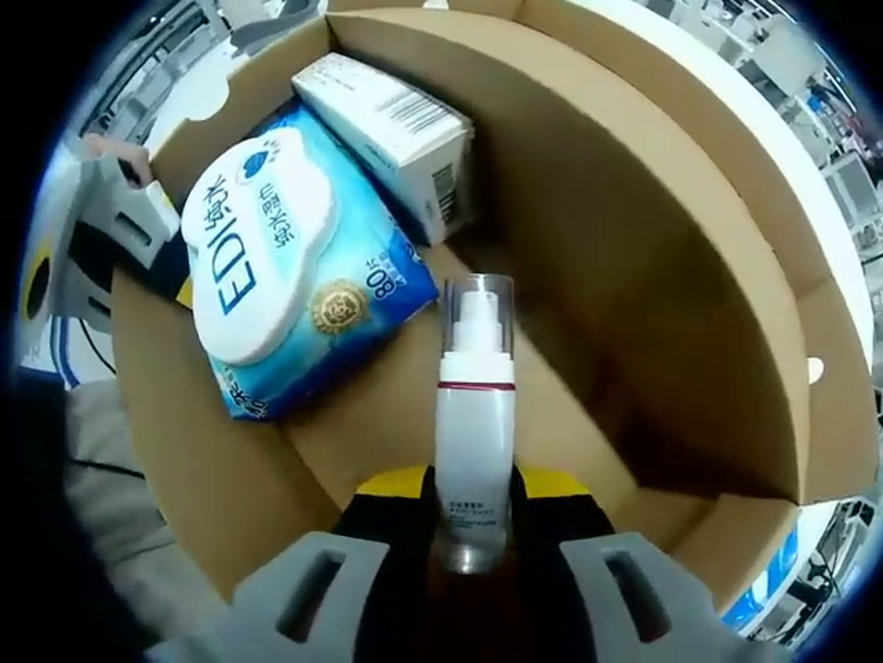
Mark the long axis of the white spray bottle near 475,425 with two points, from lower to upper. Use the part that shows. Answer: 467,573 and 481,275
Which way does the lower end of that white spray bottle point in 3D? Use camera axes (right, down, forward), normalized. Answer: x=-0.06, y=0.97, z=-0.22
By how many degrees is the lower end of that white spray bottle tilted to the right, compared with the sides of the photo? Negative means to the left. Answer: -3
